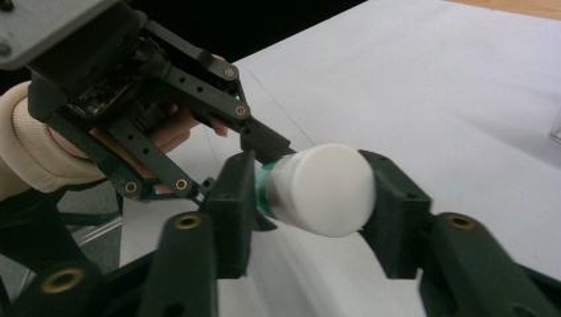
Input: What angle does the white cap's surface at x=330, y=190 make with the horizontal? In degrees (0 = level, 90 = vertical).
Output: 50°
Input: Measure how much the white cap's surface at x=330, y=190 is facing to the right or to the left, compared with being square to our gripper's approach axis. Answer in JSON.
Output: {"direction": "right", "degrees": 11}
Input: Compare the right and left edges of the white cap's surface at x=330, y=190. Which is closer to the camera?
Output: Left
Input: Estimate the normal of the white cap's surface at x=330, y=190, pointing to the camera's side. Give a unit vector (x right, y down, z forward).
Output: x=0.19, y=-0.09, z=-0.98
